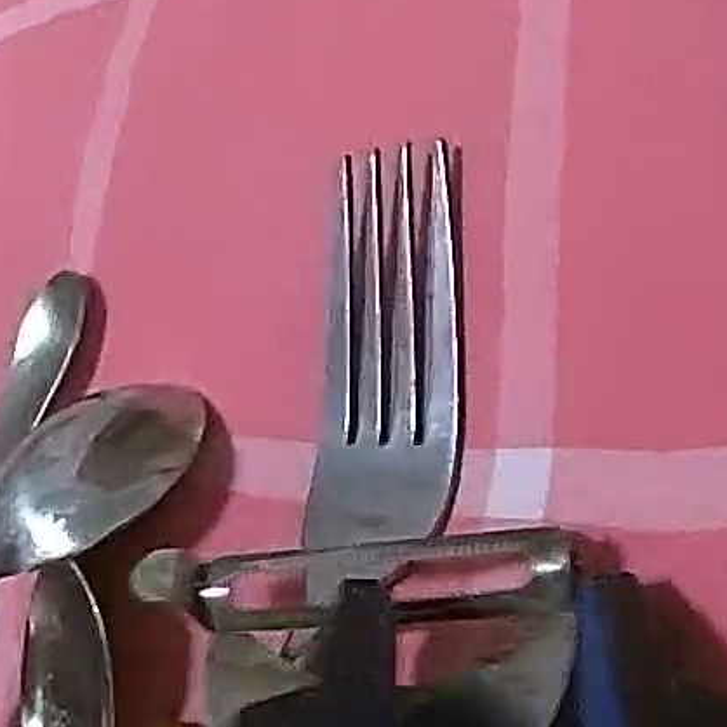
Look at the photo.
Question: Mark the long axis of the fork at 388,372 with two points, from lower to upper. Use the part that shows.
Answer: 375,607 and 403,137

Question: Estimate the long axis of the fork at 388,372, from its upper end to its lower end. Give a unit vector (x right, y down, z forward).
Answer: (-0.06, 0.95, -0.31)

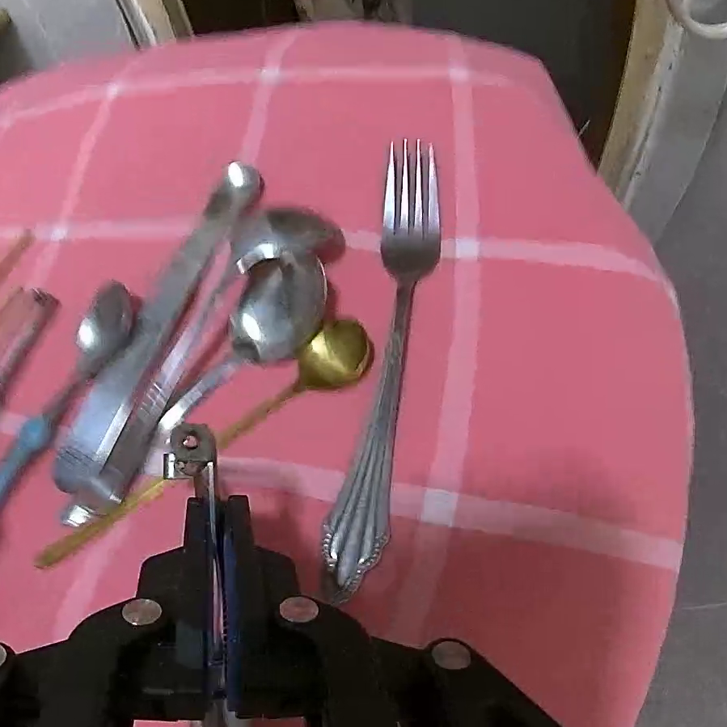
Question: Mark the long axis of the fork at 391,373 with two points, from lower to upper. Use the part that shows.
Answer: 335,602 and 419,140

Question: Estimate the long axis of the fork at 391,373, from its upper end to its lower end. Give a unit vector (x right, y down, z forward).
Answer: (-0.19, 0.84, -0.50)

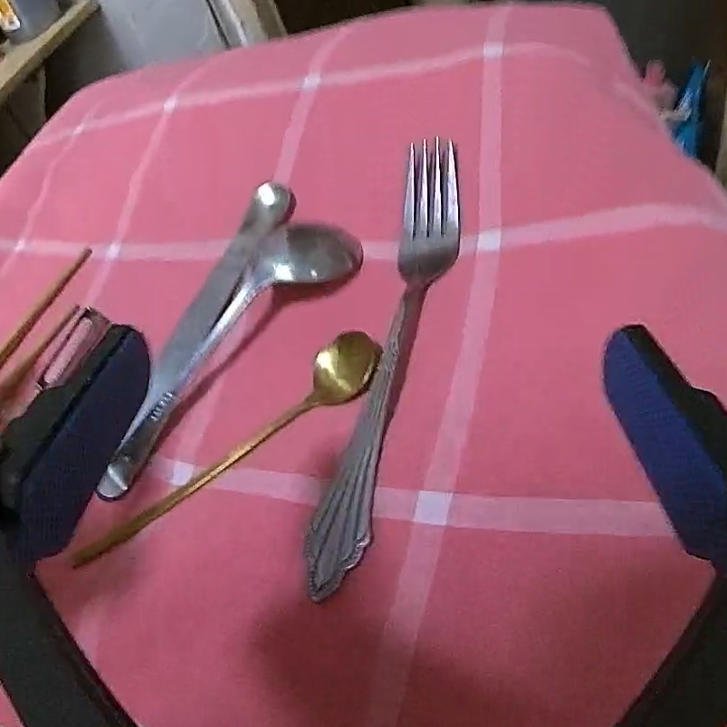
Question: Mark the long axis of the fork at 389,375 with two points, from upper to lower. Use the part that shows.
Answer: 454,142 and 315,601

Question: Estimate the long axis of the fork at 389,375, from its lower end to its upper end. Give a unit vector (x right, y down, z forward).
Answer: (0.28, -0.84, 0.46)

